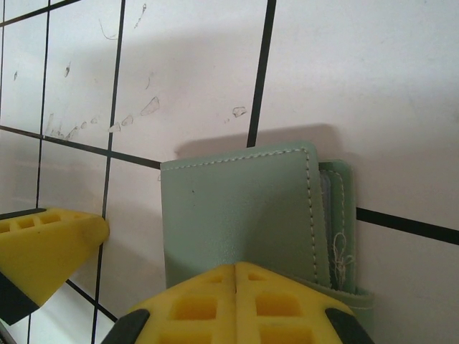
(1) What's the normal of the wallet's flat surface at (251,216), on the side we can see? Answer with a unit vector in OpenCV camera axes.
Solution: [-0.53, -0.02, -0.85]
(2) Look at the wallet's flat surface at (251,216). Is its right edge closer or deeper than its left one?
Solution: closer
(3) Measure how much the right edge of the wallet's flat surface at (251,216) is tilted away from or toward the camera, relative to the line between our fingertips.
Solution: 31 deg toward
